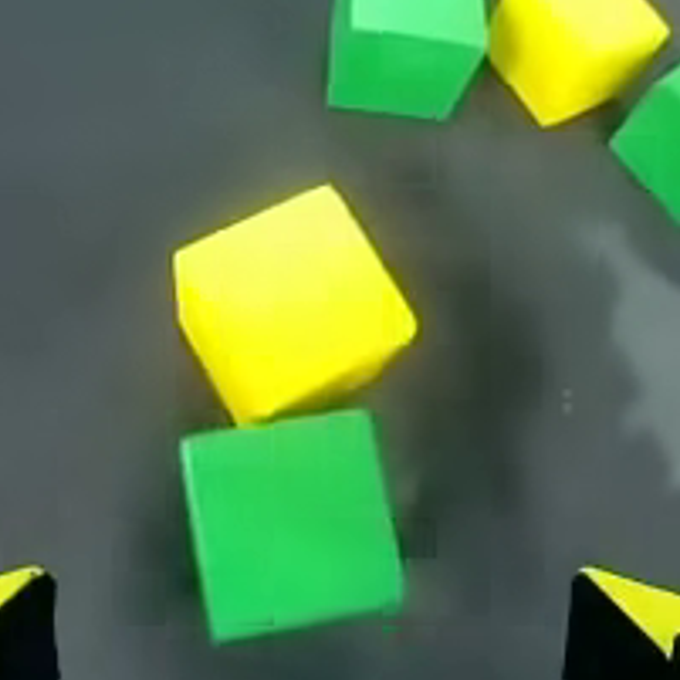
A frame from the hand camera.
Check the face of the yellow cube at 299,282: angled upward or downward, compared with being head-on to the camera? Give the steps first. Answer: Normal (right, down, forward): (0.19, -0.31, -0.93)
Result: Up.
